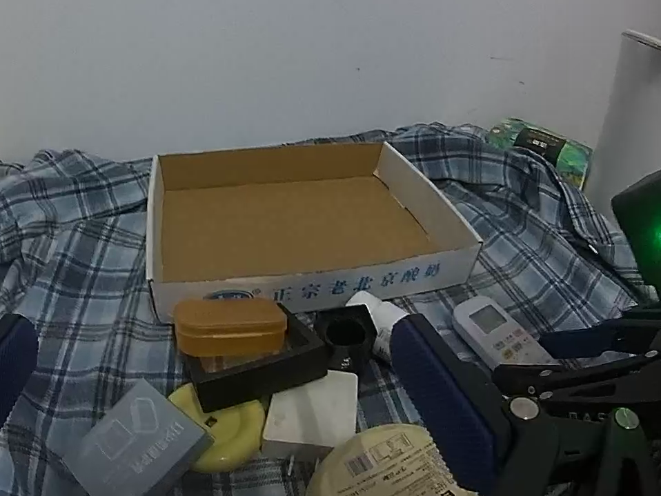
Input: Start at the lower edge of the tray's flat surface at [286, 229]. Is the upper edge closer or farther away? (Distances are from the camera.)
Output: Farther away
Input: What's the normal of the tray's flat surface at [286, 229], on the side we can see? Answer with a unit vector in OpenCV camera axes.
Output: x=0.13, y=-0.78, z=-0.61
